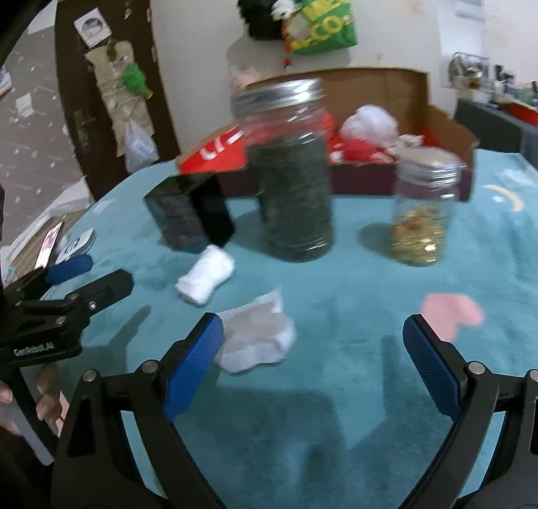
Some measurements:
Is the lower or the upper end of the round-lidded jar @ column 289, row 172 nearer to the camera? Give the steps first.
Ends: upper column 273, row 84; lower column 305, row 260
Axis, lower to upper (right, down, forward): x=-0.23, y=-0.75, z=-0.62
Result: upper
